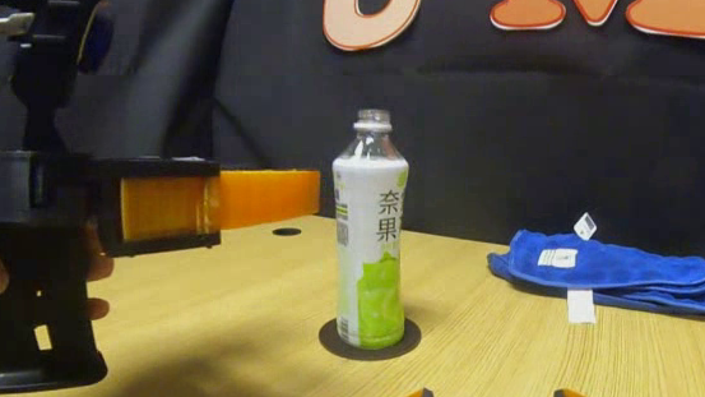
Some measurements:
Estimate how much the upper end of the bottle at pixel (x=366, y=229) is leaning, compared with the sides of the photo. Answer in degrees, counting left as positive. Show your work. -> Ends: upper (x=371, y=110); lower (x=369, y=349)
Result: 0
